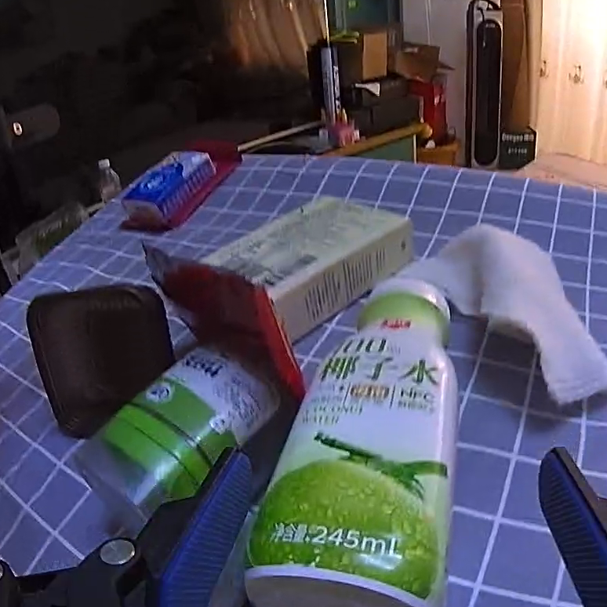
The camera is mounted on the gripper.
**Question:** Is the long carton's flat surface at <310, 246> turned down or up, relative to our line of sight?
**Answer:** Up

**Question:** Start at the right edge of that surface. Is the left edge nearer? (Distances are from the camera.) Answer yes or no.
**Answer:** No

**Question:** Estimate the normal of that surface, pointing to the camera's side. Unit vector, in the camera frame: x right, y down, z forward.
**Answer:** x=-0.16, y=-0.83, z=-0.53

